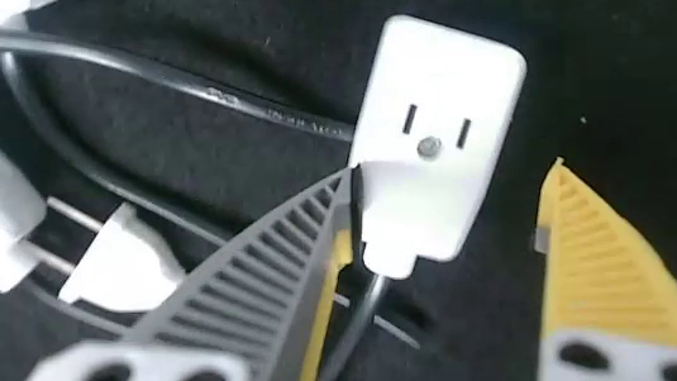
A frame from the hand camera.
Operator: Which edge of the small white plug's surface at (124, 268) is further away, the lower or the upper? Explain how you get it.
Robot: Normal (right, down, forward): x=-0.14, y=0.36, z=-0.92
Result: lower
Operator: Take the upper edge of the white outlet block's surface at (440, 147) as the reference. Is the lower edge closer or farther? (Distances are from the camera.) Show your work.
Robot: Normal (right, down, forward): x=-0.18, y=0.41, z=-0.89
Result: farther
